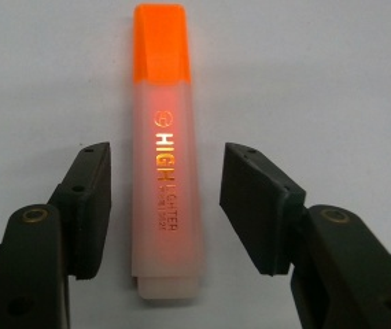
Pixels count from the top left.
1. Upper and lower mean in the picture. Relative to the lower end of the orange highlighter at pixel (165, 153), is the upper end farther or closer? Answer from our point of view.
farther
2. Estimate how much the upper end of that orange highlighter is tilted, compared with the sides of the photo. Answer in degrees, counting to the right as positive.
-3
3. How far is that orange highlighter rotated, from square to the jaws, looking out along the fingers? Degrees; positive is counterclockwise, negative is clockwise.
2
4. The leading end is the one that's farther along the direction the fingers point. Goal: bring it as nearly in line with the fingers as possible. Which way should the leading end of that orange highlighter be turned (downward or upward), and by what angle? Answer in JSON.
{"turn": "down", "degrees": 58}
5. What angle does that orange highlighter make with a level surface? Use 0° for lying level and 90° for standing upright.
0°
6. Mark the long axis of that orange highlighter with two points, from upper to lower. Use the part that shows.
(158, 3) and (172, 298)
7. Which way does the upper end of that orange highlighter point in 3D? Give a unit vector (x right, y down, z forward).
[-0.07, -0.97, 0.25]
